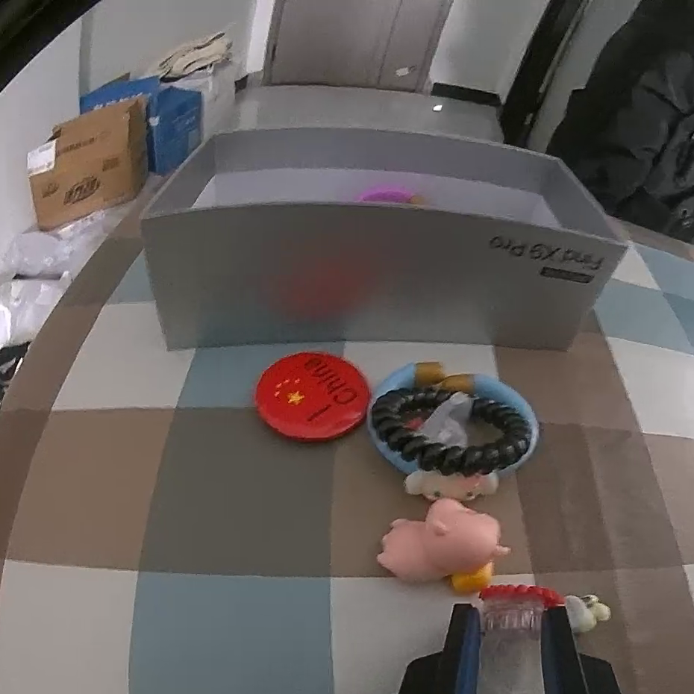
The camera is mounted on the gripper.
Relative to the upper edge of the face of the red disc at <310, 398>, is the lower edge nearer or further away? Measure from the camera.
Nearer.

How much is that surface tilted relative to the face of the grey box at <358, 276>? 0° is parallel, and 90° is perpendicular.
89 deg.

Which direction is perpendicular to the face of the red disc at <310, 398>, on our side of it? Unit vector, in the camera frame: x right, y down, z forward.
x=0.09, y=-0.74, z=-0.67

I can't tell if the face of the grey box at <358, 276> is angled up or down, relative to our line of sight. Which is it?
Down.

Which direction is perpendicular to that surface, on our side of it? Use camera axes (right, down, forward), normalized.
x=0.02, y=0.69, z=-0.73

